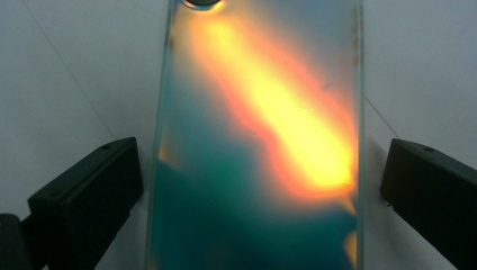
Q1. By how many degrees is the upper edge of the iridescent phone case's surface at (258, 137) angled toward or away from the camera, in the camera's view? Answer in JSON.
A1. {"direction": "away", "degrees": 7}

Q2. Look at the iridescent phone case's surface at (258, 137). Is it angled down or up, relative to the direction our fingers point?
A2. up

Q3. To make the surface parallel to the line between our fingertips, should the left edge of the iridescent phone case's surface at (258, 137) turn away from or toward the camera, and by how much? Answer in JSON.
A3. {"turn": "toward", "degrees": 1}

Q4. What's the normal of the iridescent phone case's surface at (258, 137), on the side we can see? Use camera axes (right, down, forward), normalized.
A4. (0.00, -0.14, -0.99)

